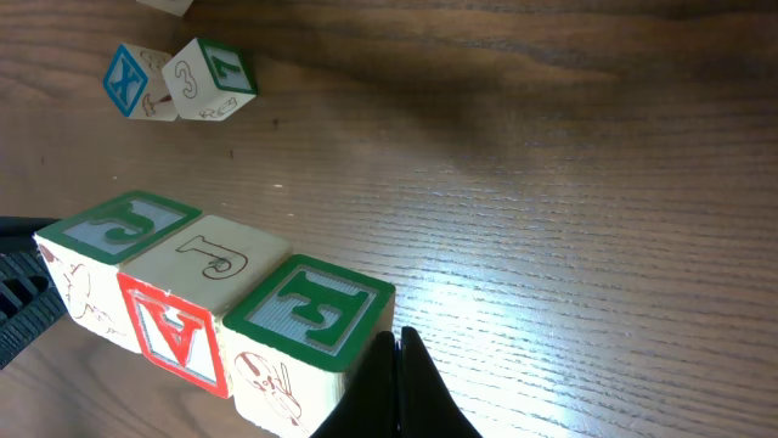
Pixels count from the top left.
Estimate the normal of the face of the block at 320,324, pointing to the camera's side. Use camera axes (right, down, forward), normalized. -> x=0.12, y=-0.84, z=-0.53
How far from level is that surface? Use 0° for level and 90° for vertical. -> 73°
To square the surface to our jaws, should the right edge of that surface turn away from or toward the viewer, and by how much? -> turn it 6° toward the viewer
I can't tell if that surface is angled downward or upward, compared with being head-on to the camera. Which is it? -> up
